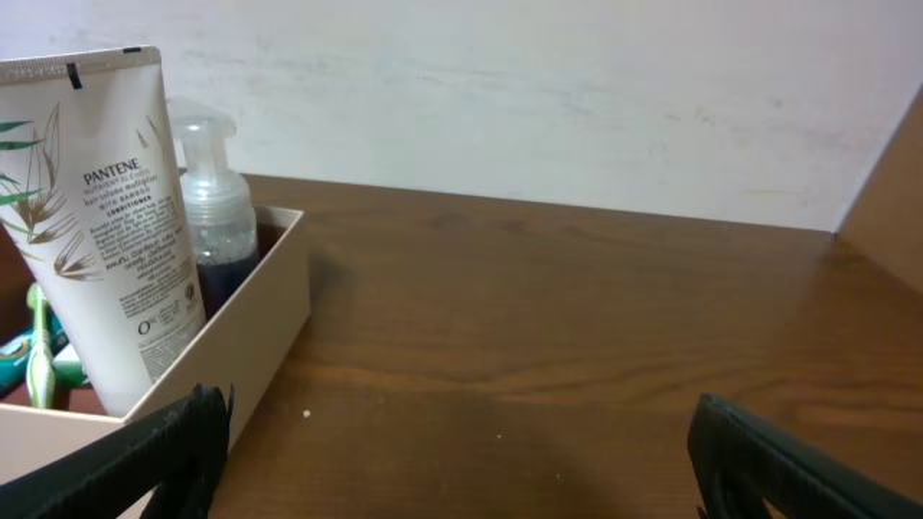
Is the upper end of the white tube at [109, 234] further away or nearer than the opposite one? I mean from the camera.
Nearer.
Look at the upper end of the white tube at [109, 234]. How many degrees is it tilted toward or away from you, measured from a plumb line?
8° away.
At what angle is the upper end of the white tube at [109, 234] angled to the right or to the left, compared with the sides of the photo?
16° left.
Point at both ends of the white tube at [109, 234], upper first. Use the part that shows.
[53, 40] and [157, 404]
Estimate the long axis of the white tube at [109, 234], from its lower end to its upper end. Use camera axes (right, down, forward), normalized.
(0.04, -0.91, -0.41)
